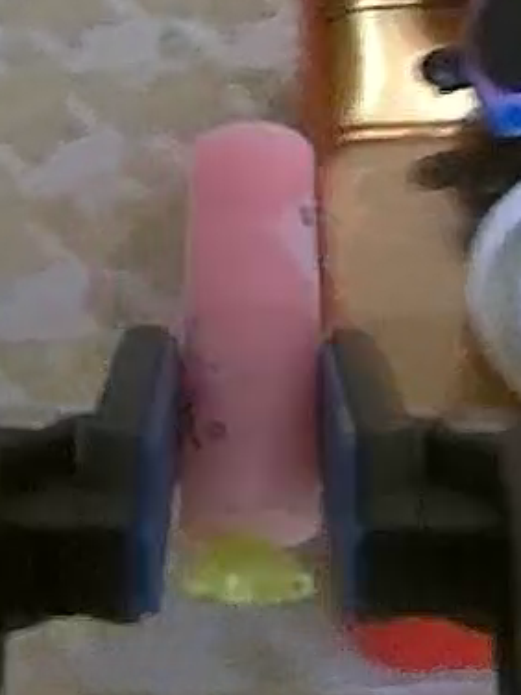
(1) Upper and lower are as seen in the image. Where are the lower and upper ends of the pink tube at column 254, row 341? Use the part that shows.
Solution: column 244, row 557 and column 265, row 124
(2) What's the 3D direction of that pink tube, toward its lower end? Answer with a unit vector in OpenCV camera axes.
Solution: [-0.04, 0.81, -0.59]
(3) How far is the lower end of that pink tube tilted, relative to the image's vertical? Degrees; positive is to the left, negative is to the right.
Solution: 3
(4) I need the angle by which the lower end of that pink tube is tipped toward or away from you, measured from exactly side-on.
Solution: toward me by 37 degrees
